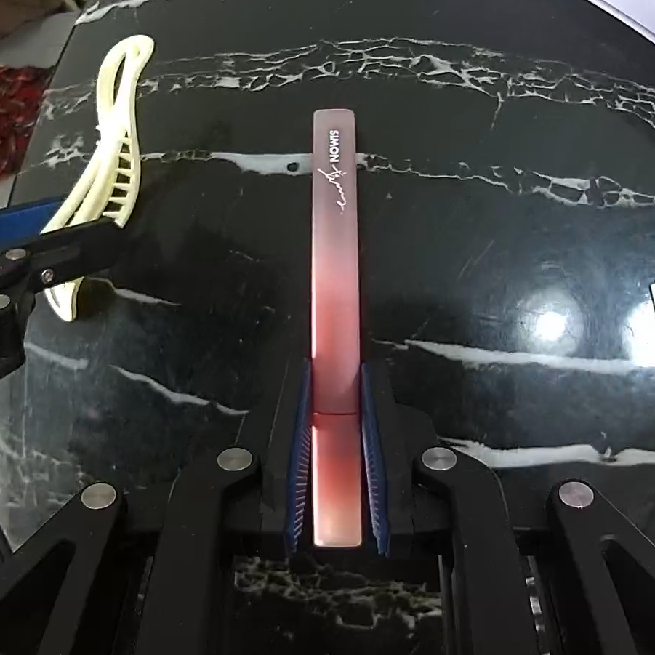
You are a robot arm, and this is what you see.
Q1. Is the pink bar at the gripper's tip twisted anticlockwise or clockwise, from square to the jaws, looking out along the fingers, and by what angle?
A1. 0 degrees

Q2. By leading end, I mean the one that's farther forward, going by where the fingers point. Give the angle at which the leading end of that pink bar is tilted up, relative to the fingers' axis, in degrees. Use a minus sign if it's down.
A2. 61

